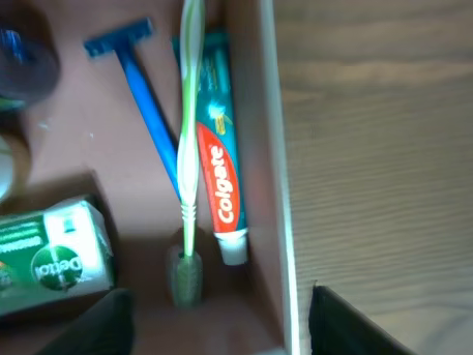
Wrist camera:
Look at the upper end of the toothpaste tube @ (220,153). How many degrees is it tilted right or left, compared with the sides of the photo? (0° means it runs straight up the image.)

6 degrees left.

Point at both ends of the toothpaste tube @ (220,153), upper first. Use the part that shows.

(207,33) and (232,265)

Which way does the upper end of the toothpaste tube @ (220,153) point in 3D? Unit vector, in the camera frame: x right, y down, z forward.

x=-0.10, y=-0.99, z=-0.06

